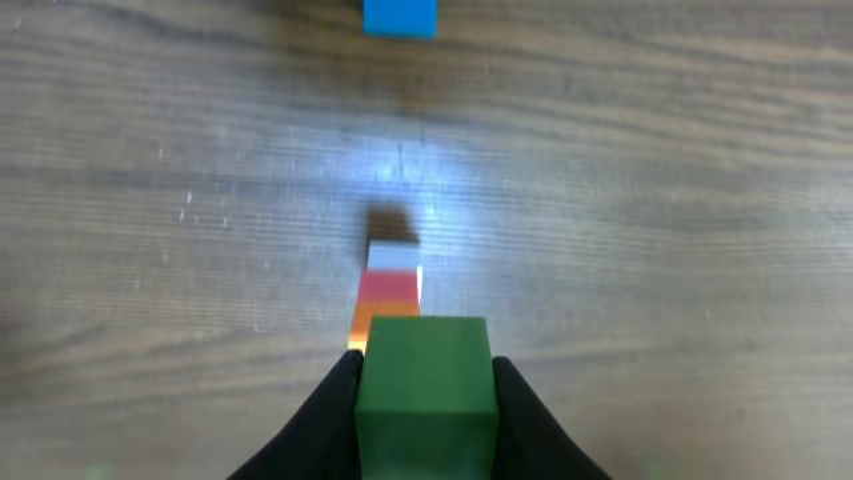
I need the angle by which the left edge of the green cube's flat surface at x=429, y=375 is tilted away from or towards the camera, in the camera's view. 2° towards the camera
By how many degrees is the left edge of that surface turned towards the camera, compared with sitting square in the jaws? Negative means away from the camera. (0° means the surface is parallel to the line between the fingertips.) 0
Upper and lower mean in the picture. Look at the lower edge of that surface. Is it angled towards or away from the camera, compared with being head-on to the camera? Towards the camera
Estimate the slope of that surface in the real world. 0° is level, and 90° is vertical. 83°
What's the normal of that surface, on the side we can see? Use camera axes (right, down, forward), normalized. (0.03, -0.84, -0.55)
